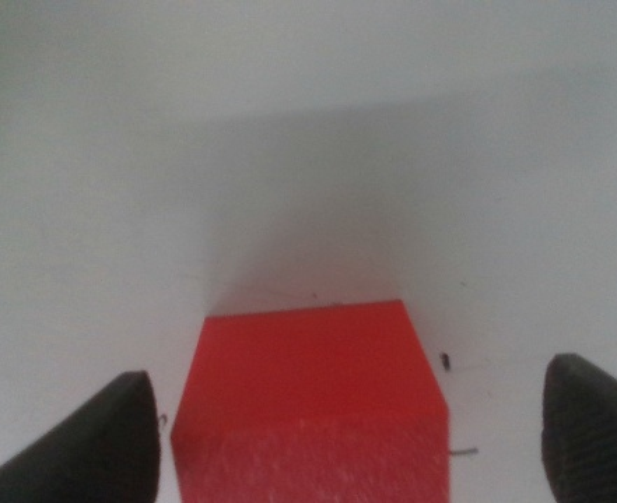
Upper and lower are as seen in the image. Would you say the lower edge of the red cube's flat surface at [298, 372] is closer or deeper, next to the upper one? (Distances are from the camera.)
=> closer
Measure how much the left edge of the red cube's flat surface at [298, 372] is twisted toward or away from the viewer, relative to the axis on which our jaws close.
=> 0°
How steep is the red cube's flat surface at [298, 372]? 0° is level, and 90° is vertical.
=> 89°
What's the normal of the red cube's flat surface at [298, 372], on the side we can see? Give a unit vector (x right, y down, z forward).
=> [-0.07, -0.94, -0.33]
